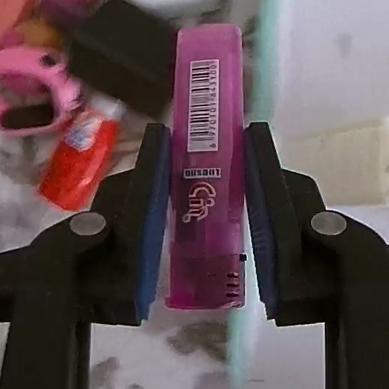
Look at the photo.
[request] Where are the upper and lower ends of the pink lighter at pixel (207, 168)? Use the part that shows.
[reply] (211, 24) and (202, 309)
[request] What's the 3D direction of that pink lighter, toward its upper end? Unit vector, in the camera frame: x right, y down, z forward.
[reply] (0.03, -1.00, 0.04)
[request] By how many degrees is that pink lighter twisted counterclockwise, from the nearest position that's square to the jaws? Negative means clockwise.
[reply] -2
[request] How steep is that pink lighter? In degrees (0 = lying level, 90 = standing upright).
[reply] 1°
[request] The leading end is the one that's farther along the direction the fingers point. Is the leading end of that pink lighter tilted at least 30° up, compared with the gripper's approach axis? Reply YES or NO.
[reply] YES
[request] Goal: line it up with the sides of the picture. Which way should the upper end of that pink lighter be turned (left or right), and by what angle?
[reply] Turn it left by 2°
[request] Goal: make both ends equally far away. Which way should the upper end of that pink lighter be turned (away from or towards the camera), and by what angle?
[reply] Turn it towards the camera by 6°
